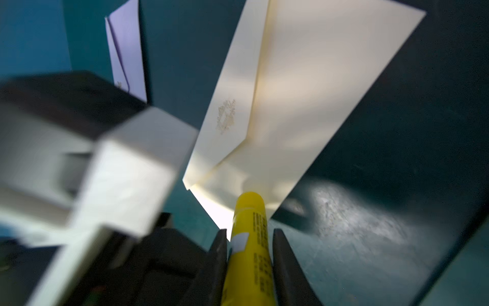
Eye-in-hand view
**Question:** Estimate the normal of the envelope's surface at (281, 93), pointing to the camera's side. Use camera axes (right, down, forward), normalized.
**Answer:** [-0.56, 0.19, -0.81]

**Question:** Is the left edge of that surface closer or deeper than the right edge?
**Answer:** Deeper.

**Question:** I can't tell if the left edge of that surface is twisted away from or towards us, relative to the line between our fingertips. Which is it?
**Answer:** Away.

